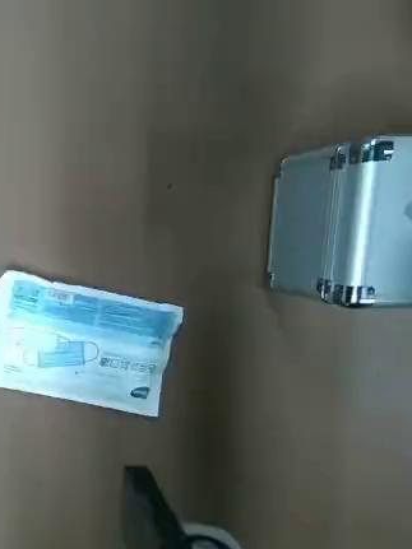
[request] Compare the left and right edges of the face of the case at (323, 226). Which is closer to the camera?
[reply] The right edge
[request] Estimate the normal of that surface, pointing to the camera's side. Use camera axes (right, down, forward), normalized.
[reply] x=-0.92, y=-0.02, z=-0.40
